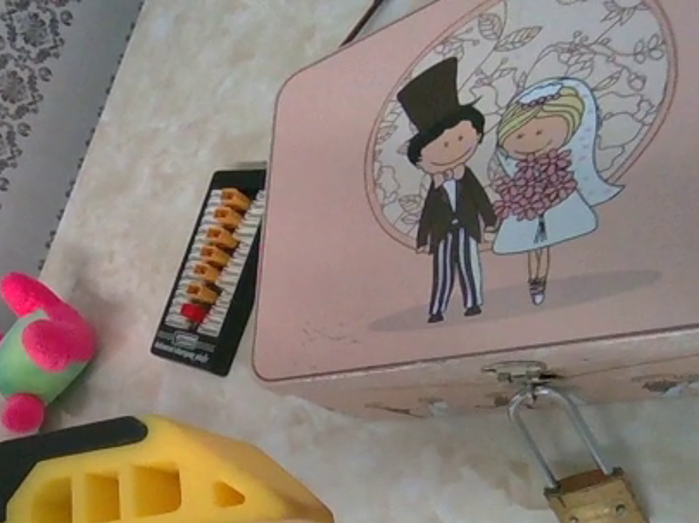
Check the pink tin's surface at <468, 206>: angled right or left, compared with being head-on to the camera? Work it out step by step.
Normal (right, down, forward): [-0.52, -0.36, -0.77]
Result: Left
